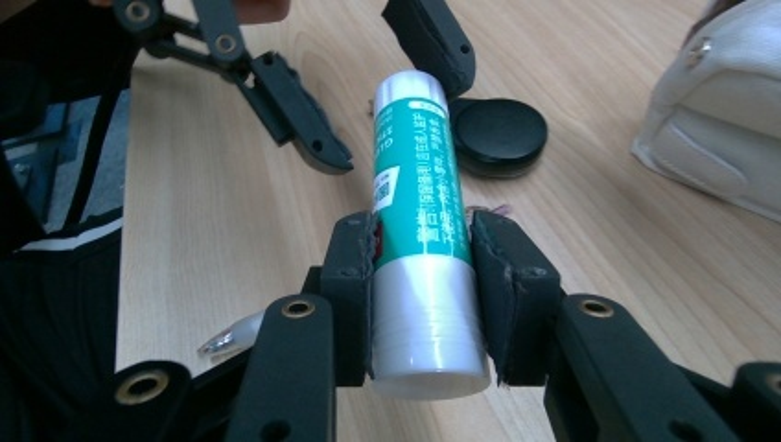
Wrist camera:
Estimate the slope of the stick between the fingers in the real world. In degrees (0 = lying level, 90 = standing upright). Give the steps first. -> Ends: upper column 405, row 70; lower column 429, row 399
Axis, lower to upper (right, down, forward): [-0.02, -0.81, 0.59]
Up: [-0.07, -0.57, -0.82]
Result: 1 degree
